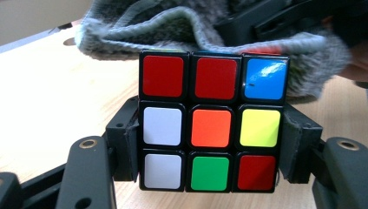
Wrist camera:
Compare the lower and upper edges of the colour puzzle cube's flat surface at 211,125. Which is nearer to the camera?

upper

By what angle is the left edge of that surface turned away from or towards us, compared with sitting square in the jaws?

away by 1 degree

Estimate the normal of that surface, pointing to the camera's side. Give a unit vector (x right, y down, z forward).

x=-0.02, y=0.15, z=-0.99

